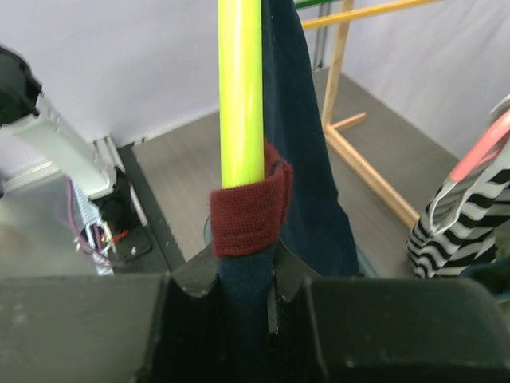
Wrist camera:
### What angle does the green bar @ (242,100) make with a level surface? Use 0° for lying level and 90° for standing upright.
39 degrees.

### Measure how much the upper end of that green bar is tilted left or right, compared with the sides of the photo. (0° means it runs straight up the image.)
1 degree left.

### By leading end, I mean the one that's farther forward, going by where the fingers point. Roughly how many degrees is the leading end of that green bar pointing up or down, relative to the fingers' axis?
43 degrees up.

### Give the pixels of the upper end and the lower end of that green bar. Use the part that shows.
(241,0) and (243,187)

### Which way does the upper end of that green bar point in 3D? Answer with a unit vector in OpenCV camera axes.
(-0.01, -1.00, -0.05)

